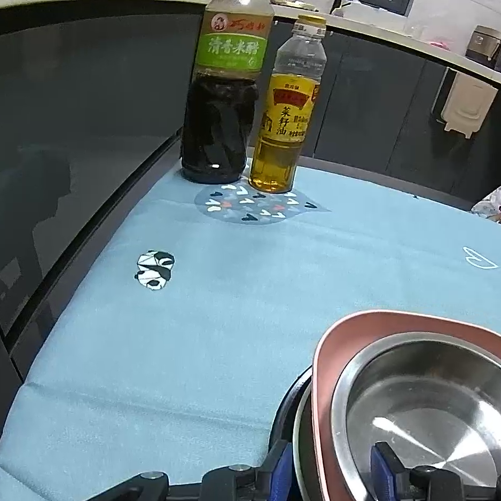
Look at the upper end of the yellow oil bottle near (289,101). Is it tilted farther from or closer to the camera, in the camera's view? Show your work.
Ends: upper (313,11); lower (269,193)
Axis, lower to upper (right, down, forward): x=0.13, y=-0.85, z=-0.51
Result: Closer.
